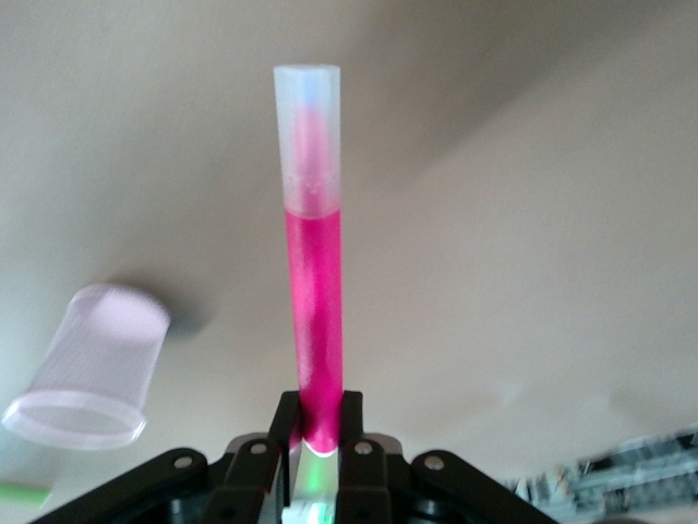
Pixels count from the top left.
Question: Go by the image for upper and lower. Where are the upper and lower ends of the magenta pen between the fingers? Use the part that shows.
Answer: (x=304, y=65) and (x=323, y=454)

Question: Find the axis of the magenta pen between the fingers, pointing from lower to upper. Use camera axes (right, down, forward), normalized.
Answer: x=-0.01, y=-0.91, z=-0.42

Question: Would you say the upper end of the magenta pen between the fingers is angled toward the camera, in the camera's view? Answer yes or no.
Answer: yes

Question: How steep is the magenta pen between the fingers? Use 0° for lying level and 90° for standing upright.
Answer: 23 degrees

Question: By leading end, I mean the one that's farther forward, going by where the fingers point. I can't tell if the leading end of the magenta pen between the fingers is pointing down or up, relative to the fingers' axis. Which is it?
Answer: down

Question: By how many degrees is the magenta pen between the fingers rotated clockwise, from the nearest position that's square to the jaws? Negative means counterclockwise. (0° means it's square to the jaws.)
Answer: 0

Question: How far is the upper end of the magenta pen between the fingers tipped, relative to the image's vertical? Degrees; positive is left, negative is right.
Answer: 3

